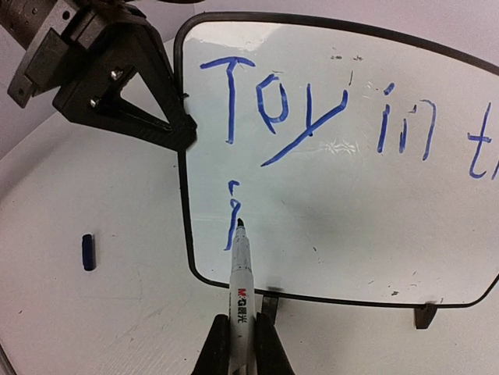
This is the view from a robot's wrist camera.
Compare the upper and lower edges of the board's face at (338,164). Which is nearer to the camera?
upper
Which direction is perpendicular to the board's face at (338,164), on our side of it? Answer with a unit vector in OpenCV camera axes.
(-0.17, 0.48, -0.86)
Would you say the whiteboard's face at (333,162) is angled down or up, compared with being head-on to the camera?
down
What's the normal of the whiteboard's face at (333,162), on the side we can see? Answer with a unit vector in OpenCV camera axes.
(-0.17, 0.48, -0.86)
